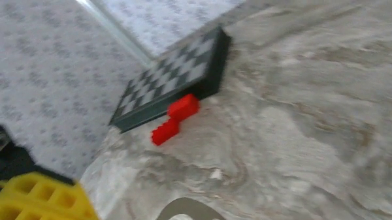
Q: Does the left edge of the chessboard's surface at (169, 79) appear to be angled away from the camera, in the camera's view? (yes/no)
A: yes
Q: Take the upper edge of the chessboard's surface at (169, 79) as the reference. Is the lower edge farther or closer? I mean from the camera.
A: closer
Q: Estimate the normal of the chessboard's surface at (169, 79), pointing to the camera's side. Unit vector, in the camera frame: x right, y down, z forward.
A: x=-0.64, y=-0.59, z=-0.49
